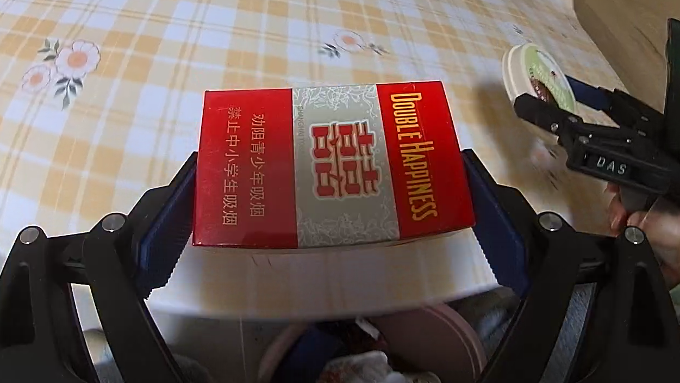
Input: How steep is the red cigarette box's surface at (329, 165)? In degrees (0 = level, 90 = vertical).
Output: 17 deg
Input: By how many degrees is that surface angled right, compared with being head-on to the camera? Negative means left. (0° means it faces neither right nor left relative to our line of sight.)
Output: 3
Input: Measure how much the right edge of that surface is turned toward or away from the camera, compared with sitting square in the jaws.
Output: away from the camera by 2 deg
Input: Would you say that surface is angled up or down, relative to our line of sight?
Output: up
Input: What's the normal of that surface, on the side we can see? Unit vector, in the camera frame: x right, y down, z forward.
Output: x=0.08, y=-0.24, z=-0.97
